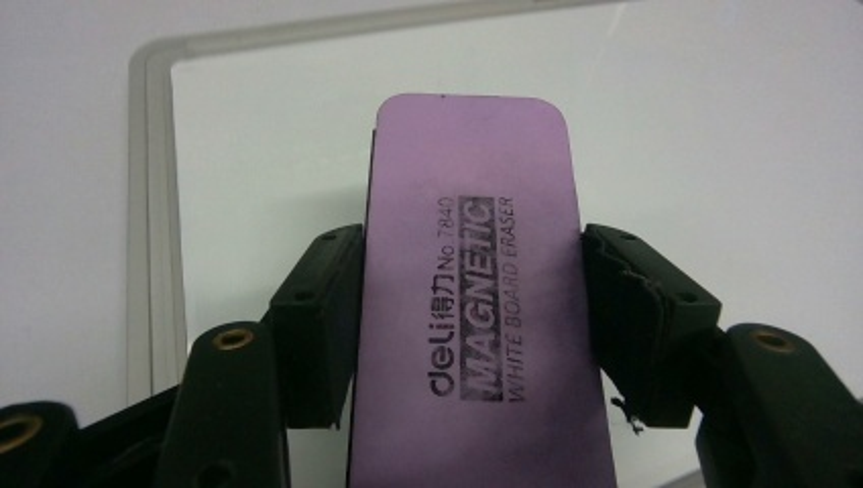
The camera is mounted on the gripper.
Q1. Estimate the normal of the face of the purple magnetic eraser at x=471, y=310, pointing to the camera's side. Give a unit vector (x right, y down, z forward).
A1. (0.04, -0.42, -0.91)

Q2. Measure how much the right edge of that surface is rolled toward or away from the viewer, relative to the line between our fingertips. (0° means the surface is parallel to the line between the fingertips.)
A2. Away from the viewer by 2 degrees.

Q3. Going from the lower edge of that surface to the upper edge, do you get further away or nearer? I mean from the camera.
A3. Further away.

